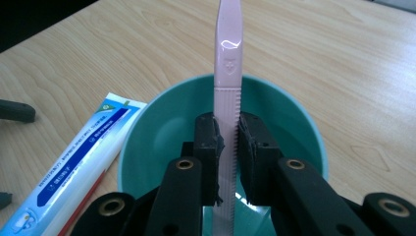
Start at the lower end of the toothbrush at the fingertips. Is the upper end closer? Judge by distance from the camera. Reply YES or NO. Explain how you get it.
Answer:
Ends: upper 229,0; lower 227,235
Axis, lower to upper (right, down, forward): x=-0.01, y=-0.97, z=-0.23
Result: YES
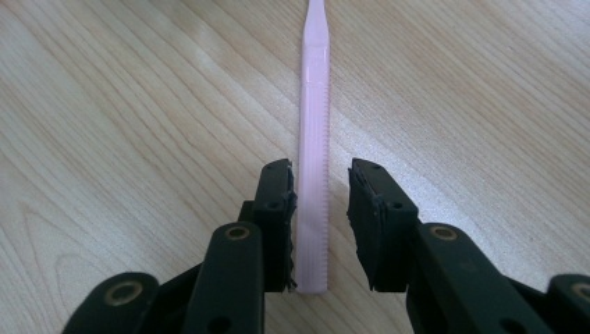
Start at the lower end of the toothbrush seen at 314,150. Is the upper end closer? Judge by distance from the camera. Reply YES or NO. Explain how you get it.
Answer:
Ends: upper 316,0; lower 311,293
Axis, lower to upper (right, down, forward): x=0.03, y=-0.99, z=0.16
Result: NO
